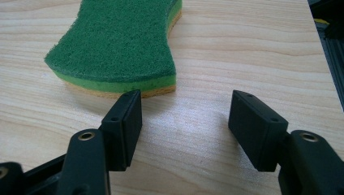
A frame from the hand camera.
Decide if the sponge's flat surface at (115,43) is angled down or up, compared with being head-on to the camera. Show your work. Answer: Normal (right, down, forward): (0.01, -0.46, -0.89)
Result: up
